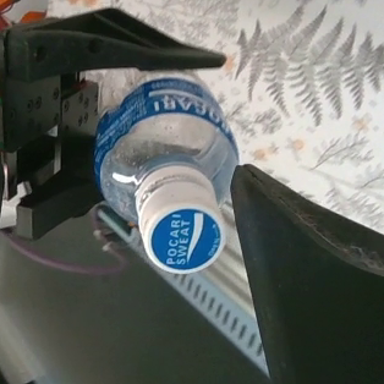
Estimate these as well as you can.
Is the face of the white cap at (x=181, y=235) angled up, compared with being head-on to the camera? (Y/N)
N
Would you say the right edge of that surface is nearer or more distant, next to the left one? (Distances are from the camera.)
more distant
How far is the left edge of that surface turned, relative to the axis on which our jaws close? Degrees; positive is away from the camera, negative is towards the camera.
-1
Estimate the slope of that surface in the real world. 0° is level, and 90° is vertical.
52°
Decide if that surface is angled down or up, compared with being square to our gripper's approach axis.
up
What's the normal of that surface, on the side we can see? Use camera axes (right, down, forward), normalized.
(0.15, 0.43, -0.89)
